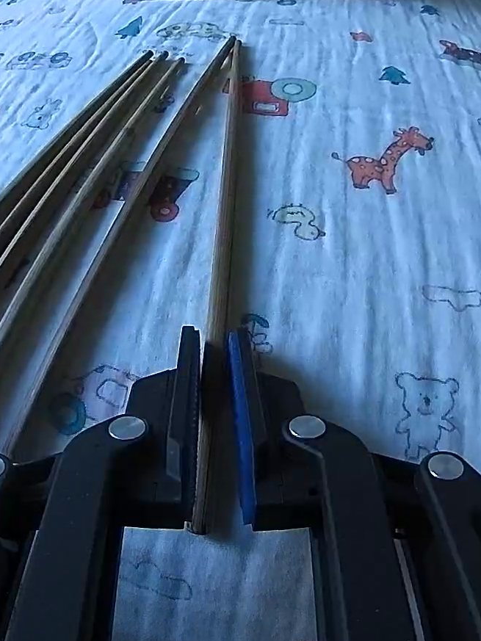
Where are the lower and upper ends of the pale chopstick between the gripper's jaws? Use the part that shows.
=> column 198, row 534 and column 237, row 43
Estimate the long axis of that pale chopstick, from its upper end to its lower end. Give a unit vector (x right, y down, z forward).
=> x=-0.04, y=0.89, z=-0.46
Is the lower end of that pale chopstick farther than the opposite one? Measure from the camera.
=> nope
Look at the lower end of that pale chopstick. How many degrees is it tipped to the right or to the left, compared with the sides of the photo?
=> 5 degrees left
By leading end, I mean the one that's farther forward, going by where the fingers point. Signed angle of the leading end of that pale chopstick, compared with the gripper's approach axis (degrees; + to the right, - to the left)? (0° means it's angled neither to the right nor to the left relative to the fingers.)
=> 6
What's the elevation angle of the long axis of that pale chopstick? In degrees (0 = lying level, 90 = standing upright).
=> 0 degrees
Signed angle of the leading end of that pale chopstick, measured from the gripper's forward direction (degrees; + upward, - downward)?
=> 36
